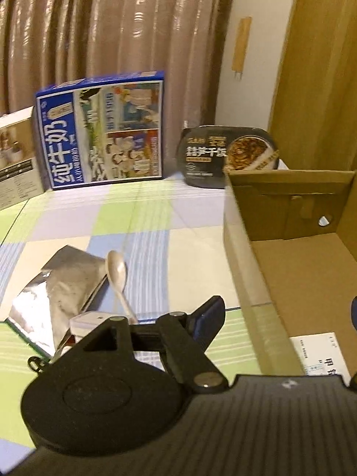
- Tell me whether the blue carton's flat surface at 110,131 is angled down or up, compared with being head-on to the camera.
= Down
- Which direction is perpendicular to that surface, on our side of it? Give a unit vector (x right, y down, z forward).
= x=0.07, y=0.65, z=-0.75
